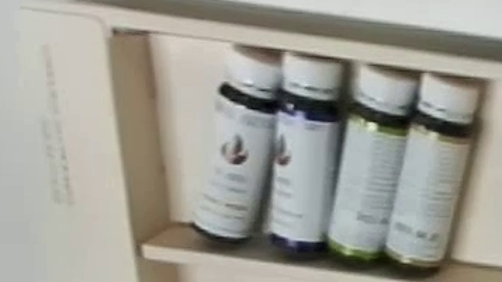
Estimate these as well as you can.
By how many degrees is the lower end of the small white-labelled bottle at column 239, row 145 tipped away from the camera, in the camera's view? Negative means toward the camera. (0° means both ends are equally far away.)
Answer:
16
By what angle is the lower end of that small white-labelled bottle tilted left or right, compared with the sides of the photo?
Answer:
Left by 10°
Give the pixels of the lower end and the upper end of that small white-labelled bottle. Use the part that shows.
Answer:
column 222, row 241 and column 257, row 46
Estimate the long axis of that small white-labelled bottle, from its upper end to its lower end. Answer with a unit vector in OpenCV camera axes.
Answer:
[-0.22, 0.94, 0.27]
